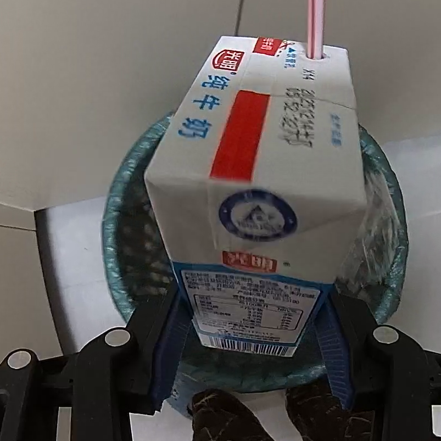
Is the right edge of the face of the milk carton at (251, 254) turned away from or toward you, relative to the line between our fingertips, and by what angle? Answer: toward by 7 degrees
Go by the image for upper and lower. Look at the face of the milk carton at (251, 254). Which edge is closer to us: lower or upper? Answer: upper
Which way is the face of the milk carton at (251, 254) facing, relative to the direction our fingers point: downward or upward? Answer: down
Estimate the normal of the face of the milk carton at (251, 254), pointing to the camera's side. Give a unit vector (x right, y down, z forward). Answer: x=-0.18, y=0.79, z=-0.58
